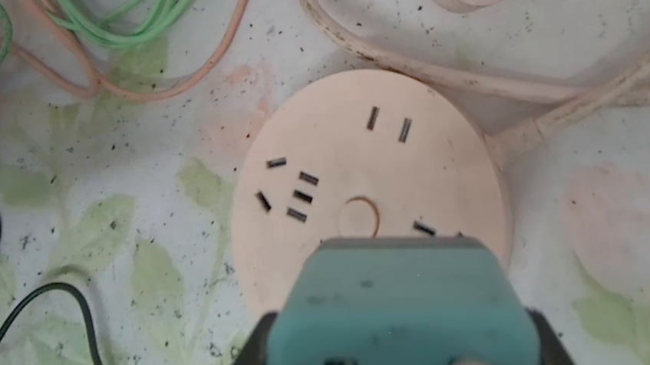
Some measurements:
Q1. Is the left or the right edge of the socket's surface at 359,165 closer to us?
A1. The right edge

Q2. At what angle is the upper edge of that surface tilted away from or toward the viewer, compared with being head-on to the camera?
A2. 0 deg

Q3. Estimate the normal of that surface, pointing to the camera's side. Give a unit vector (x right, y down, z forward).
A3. (-0.41, 0.02, -0.91)

